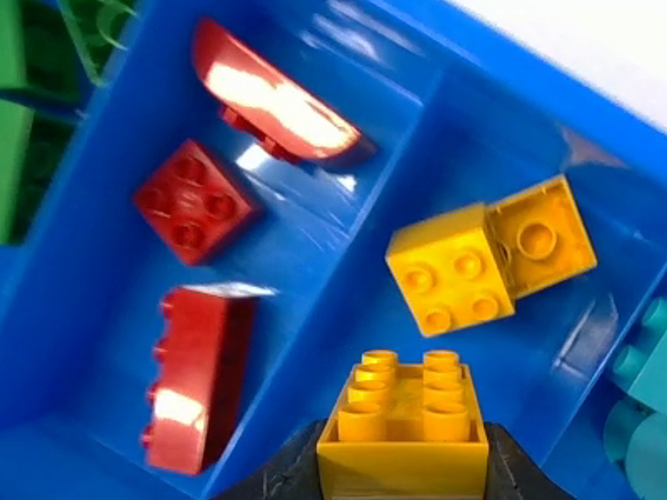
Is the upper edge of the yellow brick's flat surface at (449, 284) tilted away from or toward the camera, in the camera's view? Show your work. Normal (right, down, forward): x=-0.23, y=0.45, z=-0.87
Result: toward
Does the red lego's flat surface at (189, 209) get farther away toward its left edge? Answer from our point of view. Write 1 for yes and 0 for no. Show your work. Normal (right, down, forward): x=-0.19, y=0.00, z=-0.98
Result: 1
